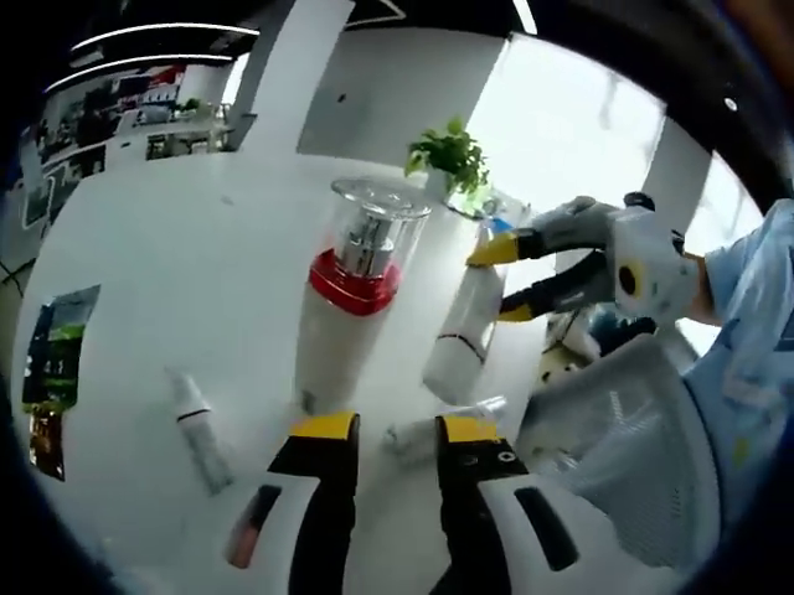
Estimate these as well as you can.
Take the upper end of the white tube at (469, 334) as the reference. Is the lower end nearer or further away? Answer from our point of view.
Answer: nearer
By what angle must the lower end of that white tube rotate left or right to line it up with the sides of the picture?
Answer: turn it right by 14°
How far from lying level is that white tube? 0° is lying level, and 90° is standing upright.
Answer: 26°
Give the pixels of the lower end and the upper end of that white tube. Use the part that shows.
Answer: (449, 404) and (485, 263)
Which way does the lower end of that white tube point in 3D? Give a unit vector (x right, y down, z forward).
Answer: x=-0.35, y=0.77, z=-0.53
